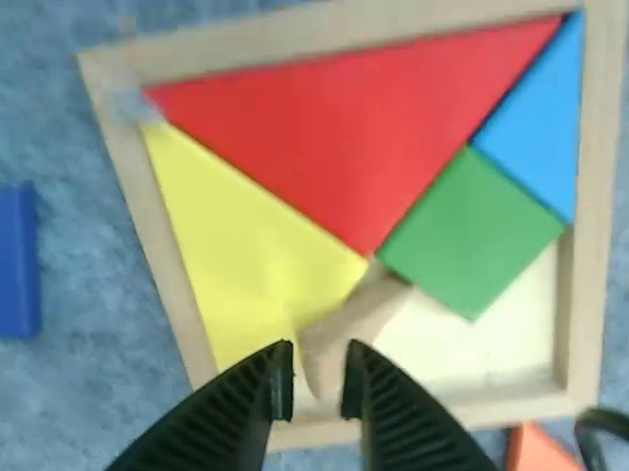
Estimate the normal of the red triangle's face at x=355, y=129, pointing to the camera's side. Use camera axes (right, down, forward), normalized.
[-0.05, 0.37, -0.93]
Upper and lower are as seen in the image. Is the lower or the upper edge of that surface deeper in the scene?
lower
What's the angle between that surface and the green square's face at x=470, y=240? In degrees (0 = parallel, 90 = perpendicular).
3 deg
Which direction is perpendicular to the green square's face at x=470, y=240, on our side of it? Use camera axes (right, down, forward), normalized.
[-0.02, 0.34, -0.94]
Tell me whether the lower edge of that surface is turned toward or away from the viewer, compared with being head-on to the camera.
away
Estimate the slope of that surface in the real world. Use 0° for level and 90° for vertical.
7 deg
